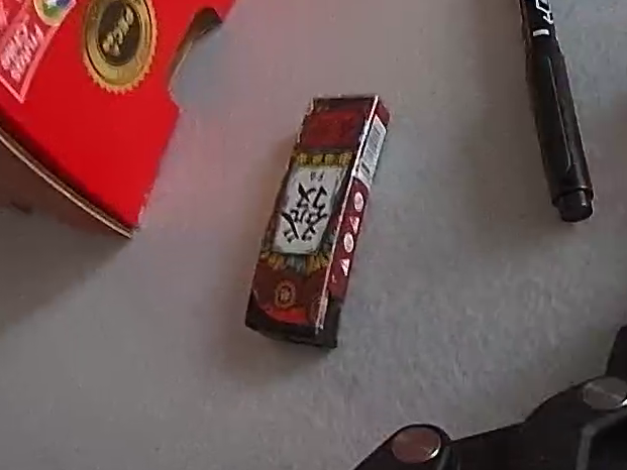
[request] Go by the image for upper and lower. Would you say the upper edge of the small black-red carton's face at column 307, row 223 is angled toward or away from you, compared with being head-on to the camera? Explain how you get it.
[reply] Normal (right, down, forward): [-0.51, -0.41, -0.75]
Result: Away from me.
